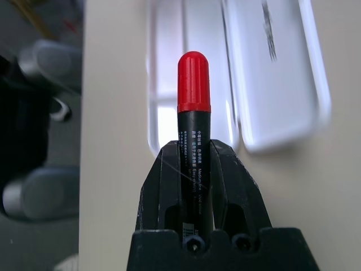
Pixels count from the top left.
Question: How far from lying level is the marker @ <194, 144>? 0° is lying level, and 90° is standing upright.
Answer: 4 degrees.

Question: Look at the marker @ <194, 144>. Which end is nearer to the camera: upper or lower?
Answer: Lower.

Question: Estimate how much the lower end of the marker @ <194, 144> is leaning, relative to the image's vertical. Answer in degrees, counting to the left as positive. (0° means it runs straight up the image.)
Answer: -1

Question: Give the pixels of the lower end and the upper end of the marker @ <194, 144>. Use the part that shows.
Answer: <196, 239> and <192, 51>

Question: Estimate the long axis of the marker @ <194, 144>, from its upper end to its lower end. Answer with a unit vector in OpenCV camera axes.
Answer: (0.01, 0.99, -0.17)

